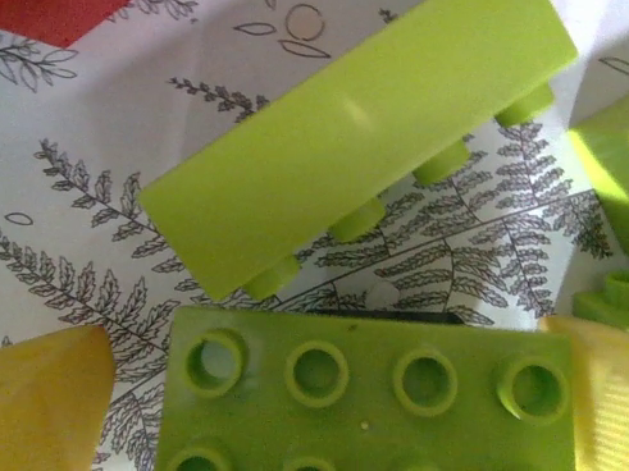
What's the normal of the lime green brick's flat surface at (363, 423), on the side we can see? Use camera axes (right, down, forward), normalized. x=-0.01, y=-0.11, z=-0.99
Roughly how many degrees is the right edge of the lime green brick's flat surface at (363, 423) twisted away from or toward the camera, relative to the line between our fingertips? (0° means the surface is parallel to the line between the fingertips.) 0 degrees
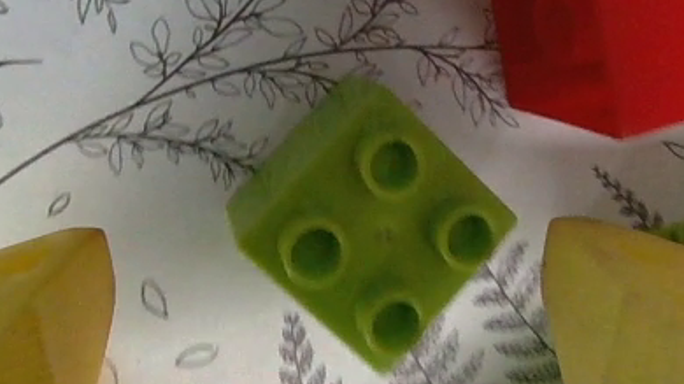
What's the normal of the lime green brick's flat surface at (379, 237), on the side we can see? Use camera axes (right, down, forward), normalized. x=0.19, y=0.23, z=-0.96
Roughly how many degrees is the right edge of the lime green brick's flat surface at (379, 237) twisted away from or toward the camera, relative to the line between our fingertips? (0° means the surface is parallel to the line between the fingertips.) 9 degrees away from the camera
